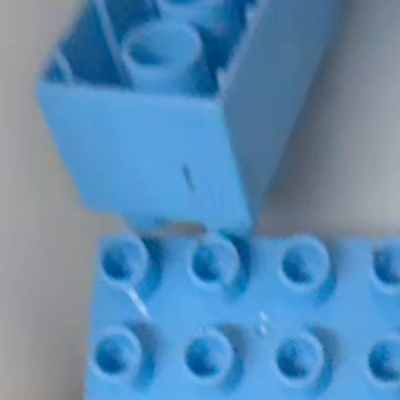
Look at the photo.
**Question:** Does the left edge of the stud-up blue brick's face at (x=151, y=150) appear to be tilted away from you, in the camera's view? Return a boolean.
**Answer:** true

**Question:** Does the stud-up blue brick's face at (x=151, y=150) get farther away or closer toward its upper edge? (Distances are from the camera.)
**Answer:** closer

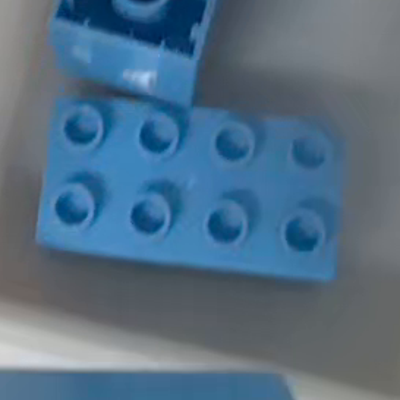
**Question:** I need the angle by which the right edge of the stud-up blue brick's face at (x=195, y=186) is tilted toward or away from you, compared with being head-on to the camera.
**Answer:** 2 degrees away from me

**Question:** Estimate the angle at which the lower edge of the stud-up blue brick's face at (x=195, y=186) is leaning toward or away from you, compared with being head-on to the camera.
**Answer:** 7 degrees toward me

